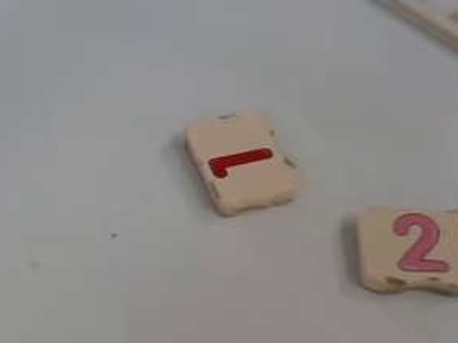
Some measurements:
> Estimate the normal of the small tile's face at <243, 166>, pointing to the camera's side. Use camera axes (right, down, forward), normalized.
x=0.10, y=-0.72, z=-0.69
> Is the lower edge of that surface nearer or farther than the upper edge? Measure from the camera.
Nearer.
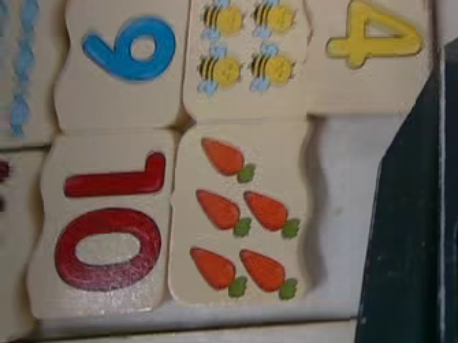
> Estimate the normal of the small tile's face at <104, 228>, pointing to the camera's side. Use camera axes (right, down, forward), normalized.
x=-0.37, y=0.00, z=-0.93
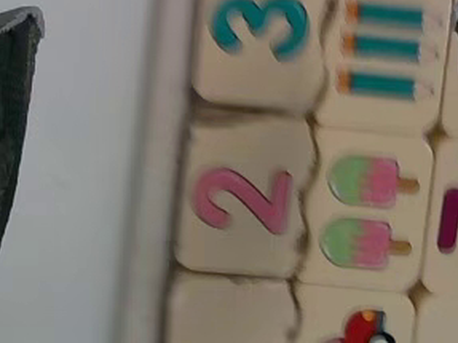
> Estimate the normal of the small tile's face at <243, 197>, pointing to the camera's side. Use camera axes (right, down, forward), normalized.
x=0.08, y=0.32, z=-0.95
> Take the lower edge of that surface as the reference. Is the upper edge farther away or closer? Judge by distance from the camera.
Closer.
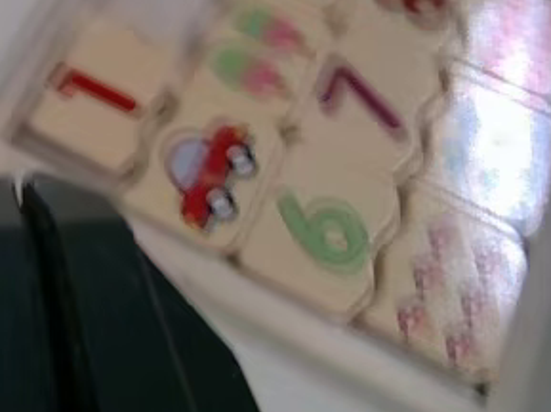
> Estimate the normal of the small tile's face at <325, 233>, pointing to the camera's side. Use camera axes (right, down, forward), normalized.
x=0.39, y=-0.30, z=-0.87
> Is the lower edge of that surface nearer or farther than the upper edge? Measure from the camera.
Nearer.
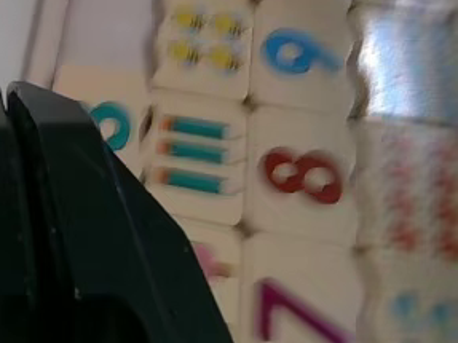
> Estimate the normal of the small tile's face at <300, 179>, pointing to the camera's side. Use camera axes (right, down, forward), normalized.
x=0.29, y=-0.28, z=-0.92
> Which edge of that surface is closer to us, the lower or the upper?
The lower edge.
